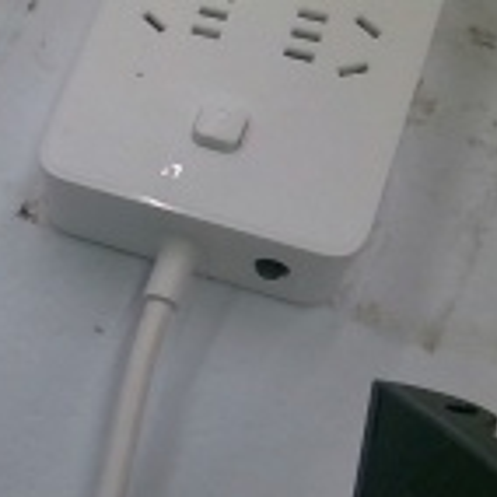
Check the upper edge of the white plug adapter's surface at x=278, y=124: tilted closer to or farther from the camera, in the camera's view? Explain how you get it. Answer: Normal (right, down, forward): [0.16, -0.49, -0.86]
Result: farther
